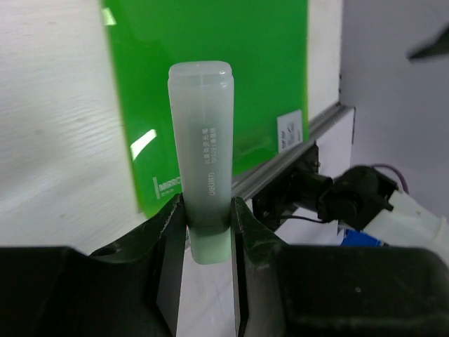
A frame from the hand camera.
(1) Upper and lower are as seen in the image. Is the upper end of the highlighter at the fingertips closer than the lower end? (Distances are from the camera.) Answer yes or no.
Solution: yes
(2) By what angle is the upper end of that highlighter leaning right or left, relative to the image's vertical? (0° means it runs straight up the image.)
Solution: 3 degrees left
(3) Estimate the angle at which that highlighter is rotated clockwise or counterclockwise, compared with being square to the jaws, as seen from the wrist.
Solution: 0 degrees
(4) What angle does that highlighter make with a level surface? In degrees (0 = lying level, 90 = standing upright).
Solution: 13 degrees
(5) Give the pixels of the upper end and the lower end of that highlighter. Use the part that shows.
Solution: (200, 61) and (211, 264)
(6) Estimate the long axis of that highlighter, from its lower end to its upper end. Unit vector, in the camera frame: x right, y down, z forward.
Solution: [0.00, -0.78, -0.62]
